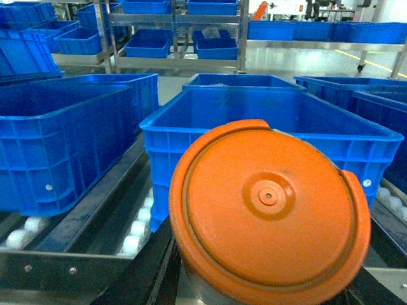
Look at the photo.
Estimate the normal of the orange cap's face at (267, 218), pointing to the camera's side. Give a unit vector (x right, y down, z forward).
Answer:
[-0.02, -0.26, -0.97]
